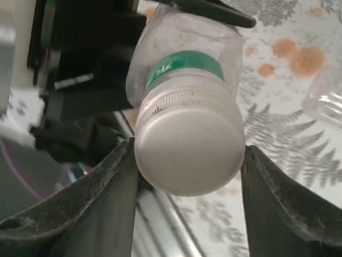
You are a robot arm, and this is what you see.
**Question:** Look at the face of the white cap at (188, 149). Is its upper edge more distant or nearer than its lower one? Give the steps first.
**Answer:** Normal (right, down, forward): (-0.03, 0.42, -0.90)
Result: Nearer

